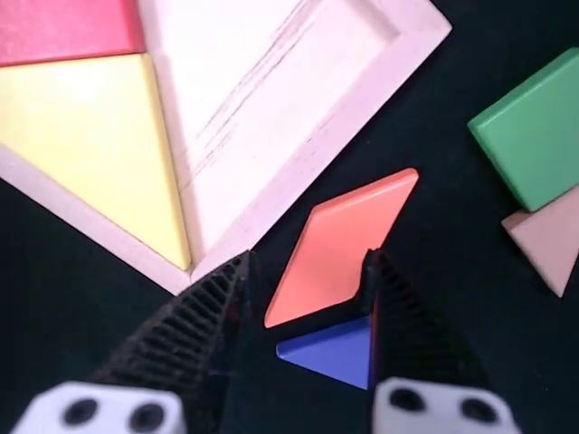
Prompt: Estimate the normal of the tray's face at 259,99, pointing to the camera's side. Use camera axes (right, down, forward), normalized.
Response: (0.01, 0.38, -0.92)

